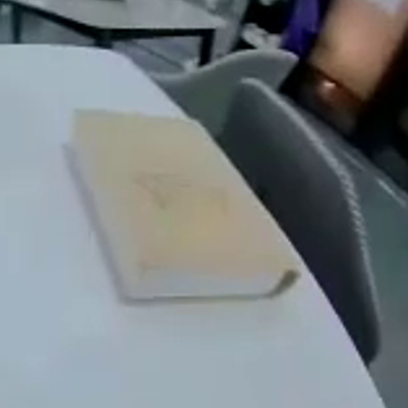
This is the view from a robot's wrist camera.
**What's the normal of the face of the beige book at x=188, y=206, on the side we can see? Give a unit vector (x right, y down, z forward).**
[0.41, -0.74, -0.54]

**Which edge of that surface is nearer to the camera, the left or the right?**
The left edge.

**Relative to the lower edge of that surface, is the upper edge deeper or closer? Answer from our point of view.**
Deeper.

